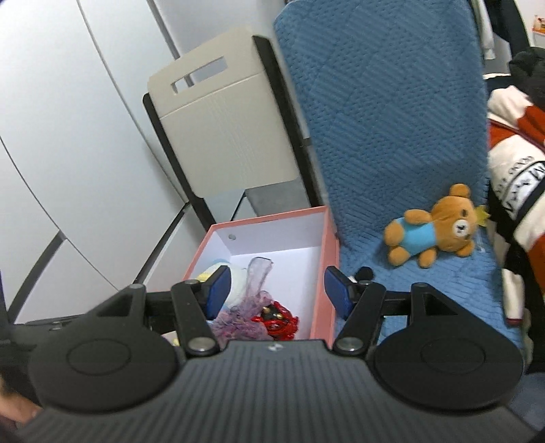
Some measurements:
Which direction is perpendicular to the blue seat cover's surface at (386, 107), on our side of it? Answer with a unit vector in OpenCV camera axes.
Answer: [-0.26, 0.59, -0.76]
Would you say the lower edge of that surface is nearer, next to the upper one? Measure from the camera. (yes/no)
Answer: No.
